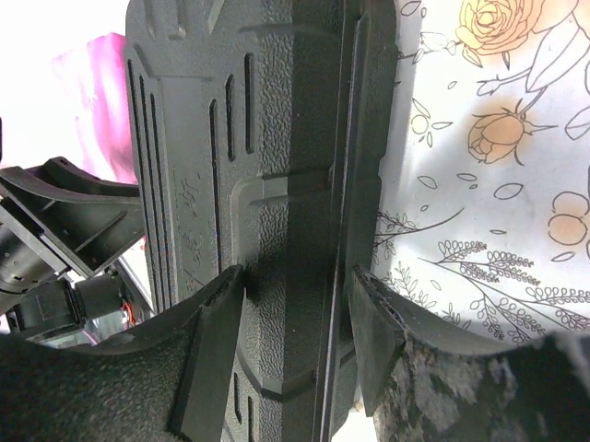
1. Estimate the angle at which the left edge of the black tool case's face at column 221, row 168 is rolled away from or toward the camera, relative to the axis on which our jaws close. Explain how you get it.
Normal (right, down, forward): x=-0.77, y=0.19, z=-0.61
Line between the fingertips: x=1.00, y=0.00, z=-0.02
Result: 49° away
